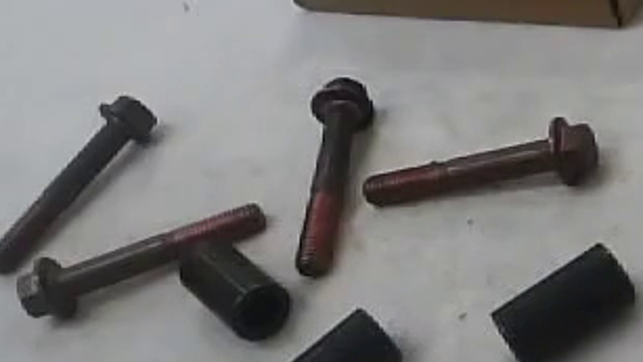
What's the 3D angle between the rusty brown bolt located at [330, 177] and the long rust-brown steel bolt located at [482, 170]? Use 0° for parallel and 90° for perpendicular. 84°.
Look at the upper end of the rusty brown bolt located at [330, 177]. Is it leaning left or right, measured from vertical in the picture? Right.
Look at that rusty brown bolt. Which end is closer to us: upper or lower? Lower.
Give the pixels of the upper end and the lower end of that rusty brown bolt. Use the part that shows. [349, 78] and [311, 277]
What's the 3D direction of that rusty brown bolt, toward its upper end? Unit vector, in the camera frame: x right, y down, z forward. x=0.14, y=-0.74, z=0.66
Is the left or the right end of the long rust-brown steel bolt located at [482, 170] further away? Left.
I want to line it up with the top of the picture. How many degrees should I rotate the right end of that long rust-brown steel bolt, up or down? Turn it down by 12°.
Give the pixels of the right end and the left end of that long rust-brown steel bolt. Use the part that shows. [596, 145] and [364, 196]
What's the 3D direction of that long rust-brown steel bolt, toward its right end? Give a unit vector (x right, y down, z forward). x=0.81, y=-0.19, z=-0.55
